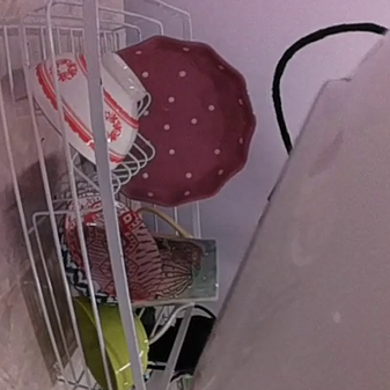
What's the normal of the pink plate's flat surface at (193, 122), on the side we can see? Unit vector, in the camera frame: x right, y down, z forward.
[-0.06, 0.31, -0.95]

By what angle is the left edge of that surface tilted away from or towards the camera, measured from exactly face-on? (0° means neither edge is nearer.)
away by 4°

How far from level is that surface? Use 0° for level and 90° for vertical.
83°

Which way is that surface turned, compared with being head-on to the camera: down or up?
down

